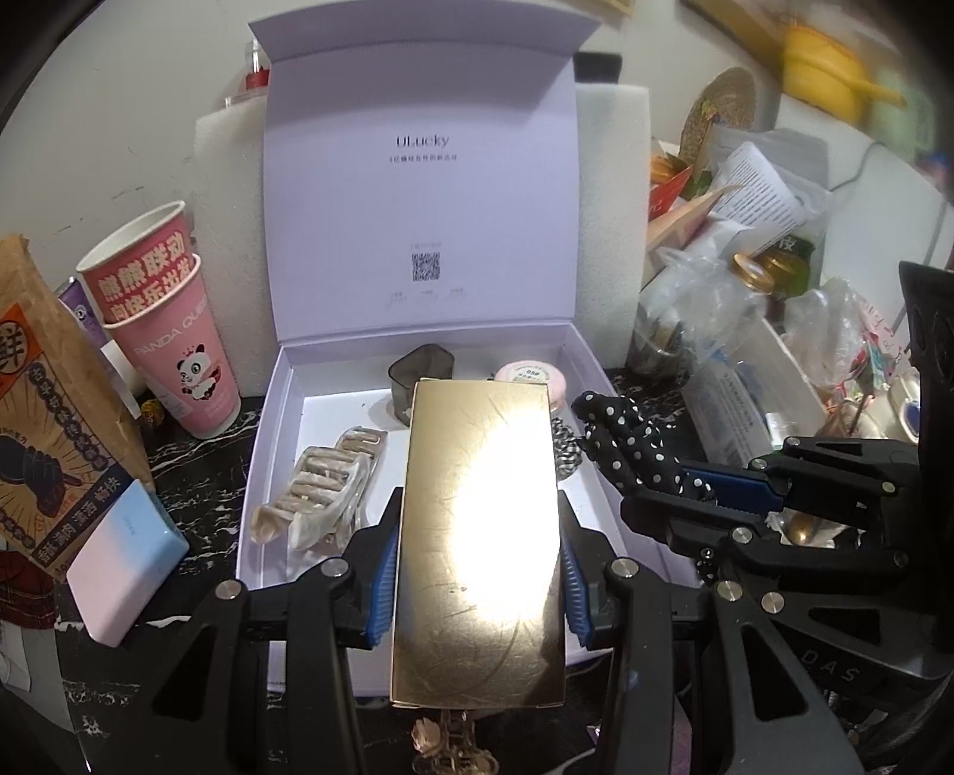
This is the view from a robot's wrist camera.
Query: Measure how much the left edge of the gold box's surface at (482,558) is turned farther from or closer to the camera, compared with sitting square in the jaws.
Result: Closer by 2°
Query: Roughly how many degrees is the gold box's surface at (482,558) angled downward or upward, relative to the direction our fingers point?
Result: Up by 45°
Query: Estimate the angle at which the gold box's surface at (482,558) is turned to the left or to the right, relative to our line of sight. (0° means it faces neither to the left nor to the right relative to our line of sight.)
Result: Right by 4°
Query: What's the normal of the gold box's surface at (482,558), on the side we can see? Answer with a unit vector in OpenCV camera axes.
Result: [0.06, -0.53, -0.84]
